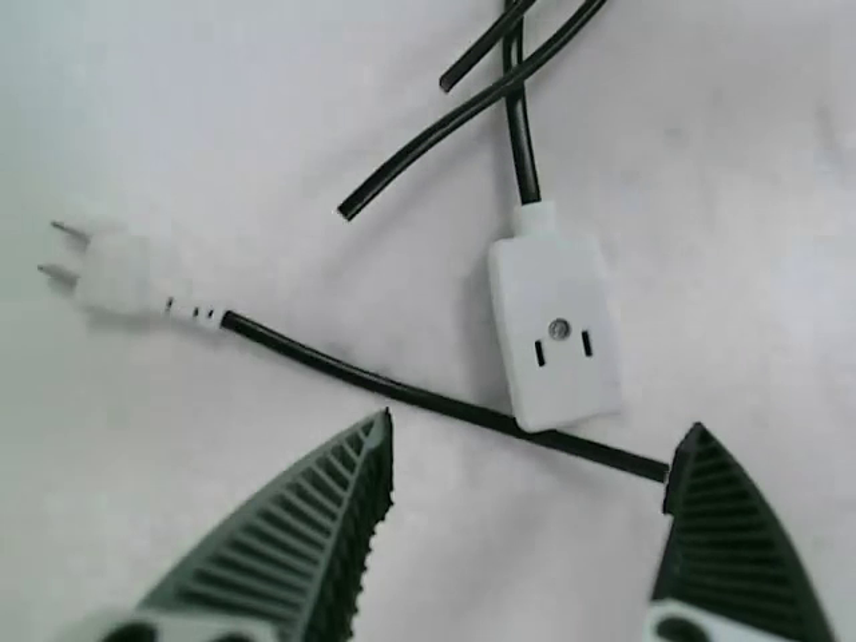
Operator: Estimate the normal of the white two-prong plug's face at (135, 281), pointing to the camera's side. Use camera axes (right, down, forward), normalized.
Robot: x=0.03, y=0.26, z=-0.97
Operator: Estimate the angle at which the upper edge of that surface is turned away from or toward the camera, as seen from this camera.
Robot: 13° toward
